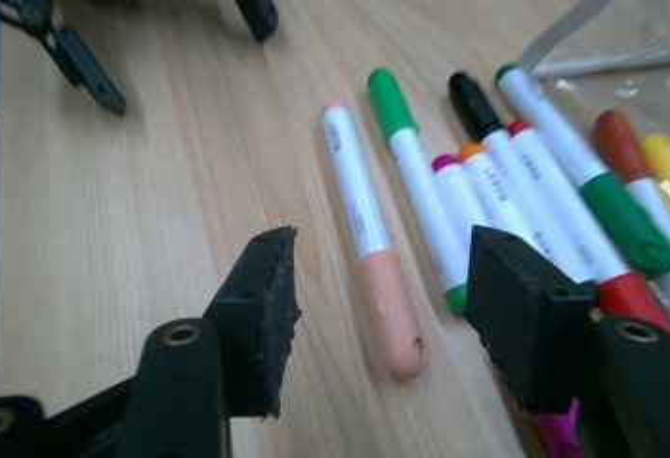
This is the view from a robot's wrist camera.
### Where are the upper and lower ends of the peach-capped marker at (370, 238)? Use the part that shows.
(332, 103) and (409, 377)

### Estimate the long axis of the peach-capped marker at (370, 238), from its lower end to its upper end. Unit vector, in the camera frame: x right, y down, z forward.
(-0.21, -0.86, 0.46)

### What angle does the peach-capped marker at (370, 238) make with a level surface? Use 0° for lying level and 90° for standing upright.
1°

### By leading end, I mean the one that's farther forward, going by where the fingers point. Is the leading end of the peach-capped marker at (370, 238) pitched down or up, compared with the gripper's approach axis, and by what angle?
44° up

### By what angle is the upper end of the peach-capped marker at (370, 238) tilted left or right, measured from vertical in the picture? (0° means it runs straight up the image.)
16° left

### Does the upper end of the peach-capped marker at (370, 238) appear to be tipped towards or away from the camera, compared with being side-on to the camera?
away

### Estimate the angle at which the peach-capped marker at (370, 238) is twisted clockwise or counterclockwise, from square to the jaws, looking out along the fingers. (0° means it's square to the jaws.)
18° counterclockwise

